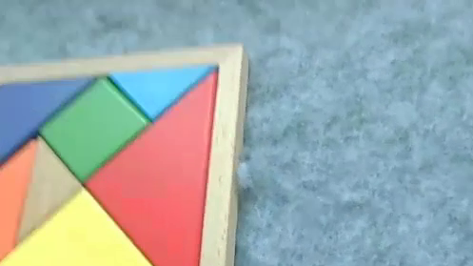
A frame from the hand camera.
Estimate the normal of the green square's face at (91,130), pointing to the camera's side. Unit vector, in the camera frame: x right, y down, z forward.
(-0.30, -0.49, -0.82)

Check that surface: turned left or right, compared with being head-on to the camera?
left

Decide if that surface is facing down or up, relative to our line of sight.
up

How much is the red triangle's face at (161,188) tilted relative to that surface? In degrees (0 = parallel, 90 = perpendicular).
2 deg

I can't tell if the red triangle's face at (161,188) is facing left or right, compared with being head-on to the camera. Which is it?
left

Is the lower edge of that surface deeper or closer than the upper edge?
closer

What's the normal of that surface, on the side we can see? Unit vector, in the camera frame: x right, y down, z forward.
(-0.28, -0.48, -0.83)

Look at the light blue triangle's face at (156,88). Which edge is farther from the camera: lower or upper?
upper

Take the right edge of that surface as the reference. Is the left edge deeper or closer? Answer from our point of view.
deeper

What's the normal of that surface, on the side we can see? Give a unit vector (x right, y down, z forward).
(-0.30, -0.51, -0.81)

